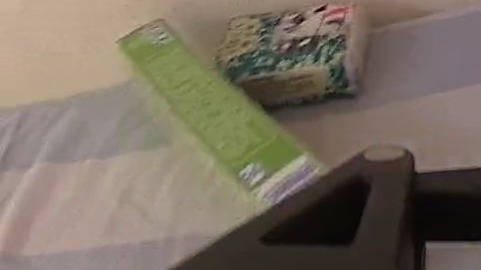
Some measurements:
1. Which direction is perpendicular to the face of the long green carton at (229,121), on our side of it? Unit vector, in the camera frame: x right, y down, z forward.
[-0.38, -0.73, -0.57]
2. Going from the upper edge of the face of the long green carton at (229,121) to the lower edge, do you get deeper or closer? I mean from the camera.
closer
